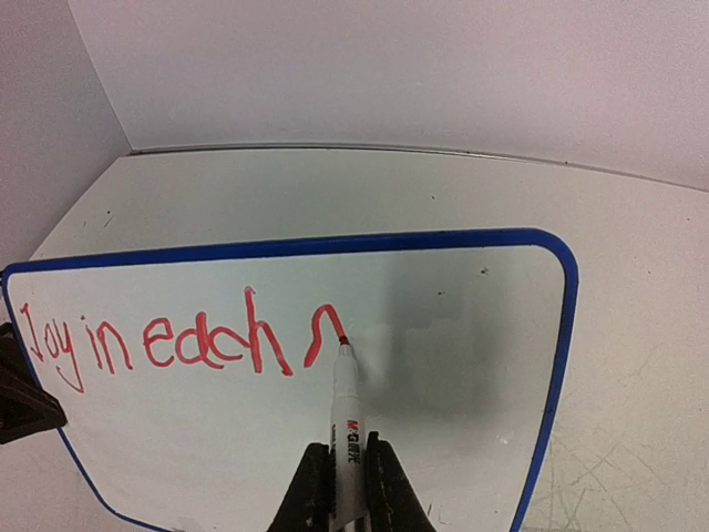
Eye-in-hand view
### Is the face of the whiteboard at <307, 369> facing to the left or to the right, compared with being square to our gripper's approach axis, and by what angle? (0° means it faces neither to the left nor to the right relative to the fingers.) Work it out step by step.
Normal (right, down, forward): (-0.11, 0.29, -0.95)
Fingers: (-0.02, -0.44, 0.90)
Result: To the left by 8 degrees

